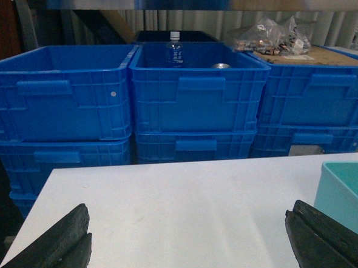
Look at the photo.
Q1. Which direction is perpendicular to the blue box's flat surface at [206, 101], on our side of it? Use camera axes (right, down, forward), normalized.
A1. [0.10, 0.48, -0.87]

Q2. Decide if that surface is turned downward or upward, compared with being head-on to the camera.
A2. downward

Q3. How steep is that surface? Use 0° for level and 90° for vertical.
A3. 87 degrees

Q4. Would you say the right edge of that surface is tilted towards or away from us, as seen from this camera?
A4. away from us

